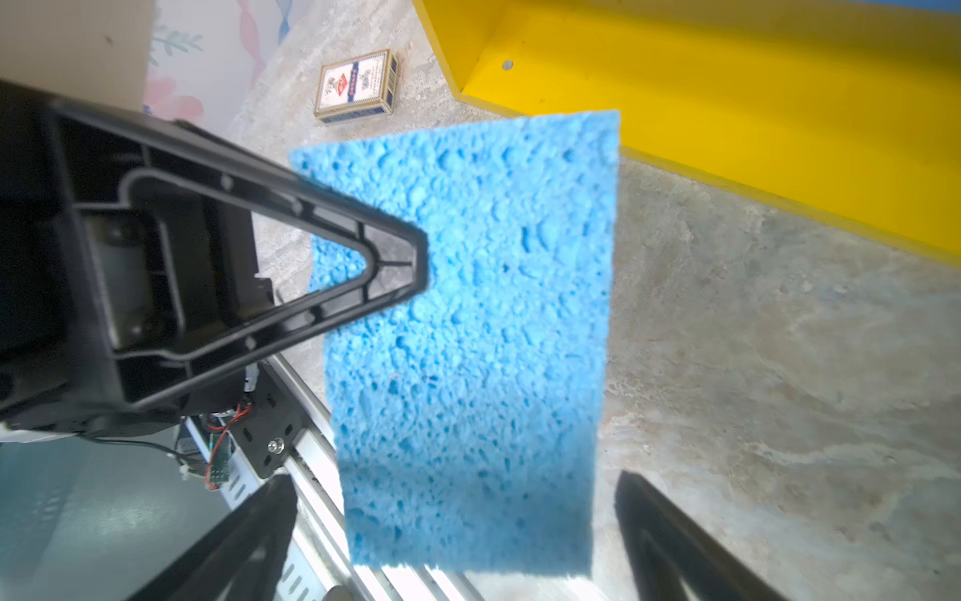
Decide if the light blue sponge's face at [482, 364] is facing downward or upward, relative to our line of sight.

Down.

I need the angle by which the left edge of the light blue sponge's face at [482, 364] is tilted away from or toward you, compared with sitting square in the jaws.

Away by 6 degrees.

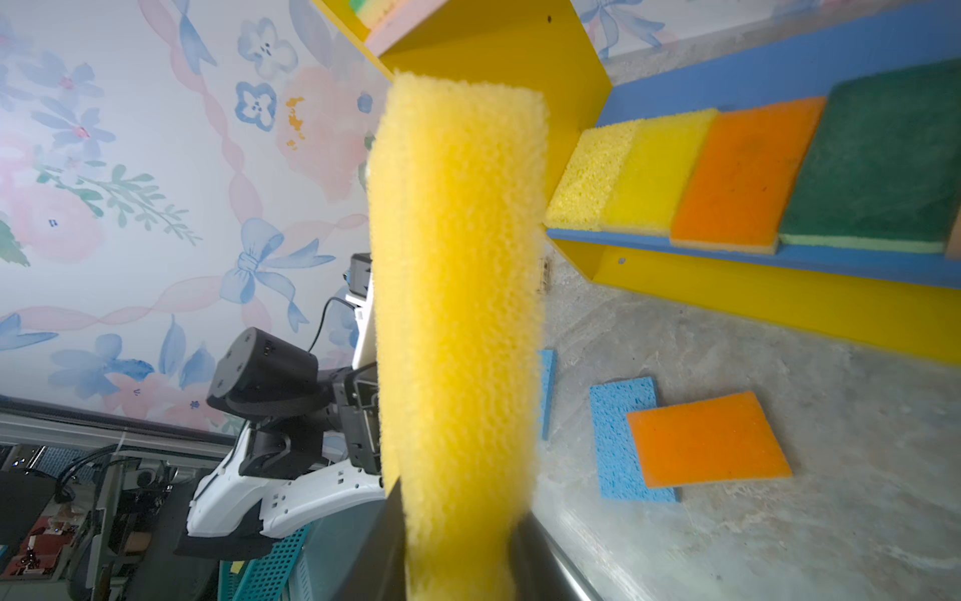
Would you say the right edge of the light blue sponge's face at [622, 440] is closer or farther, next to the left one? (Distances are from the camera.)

Closer.

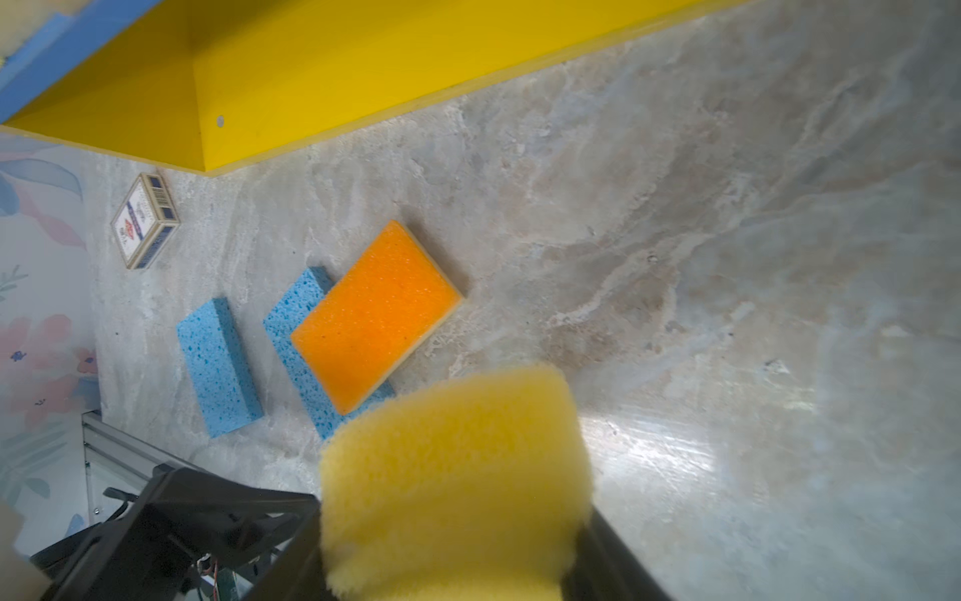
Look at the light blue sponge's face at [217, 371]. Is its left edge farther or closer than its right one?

Farther.

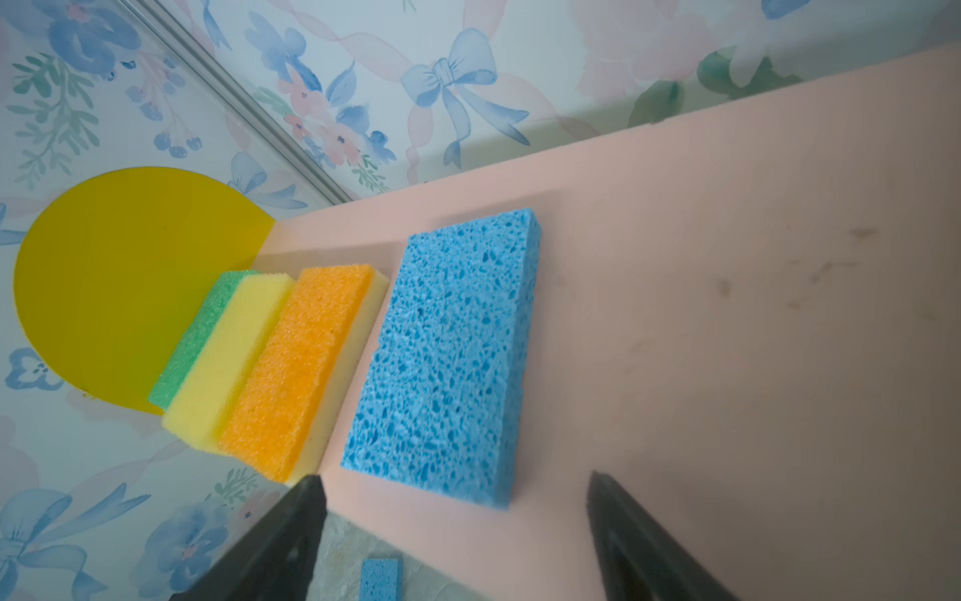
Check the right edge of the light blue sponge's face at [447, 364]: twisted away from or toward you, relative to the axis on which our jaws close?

Toward.

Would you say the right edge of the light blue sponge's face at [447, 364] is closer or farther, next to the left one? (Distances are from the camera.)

Closer.

